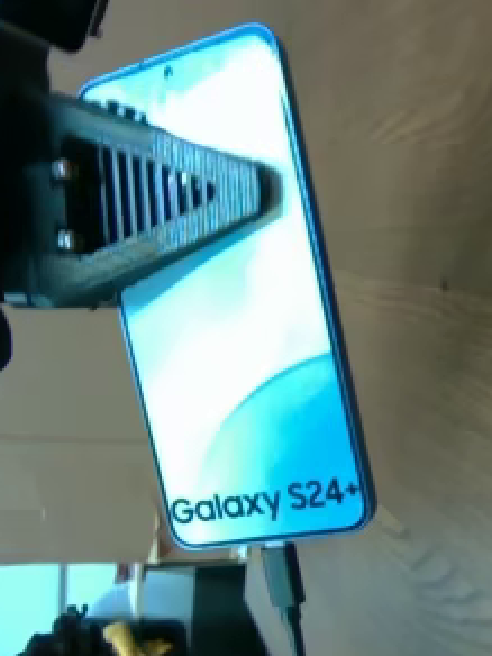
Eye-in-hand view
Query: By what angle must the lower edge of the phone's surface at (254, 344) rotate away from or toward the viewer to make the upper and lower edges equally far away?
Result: Turn it 5 degrees toward the viewer.
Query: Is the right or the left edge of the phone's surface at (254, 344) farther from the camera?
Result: The left edge.
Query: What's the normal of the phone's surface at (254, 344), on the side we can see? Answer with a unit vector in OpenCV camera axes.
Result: x=-0.48, y=0.06, z=-0.87
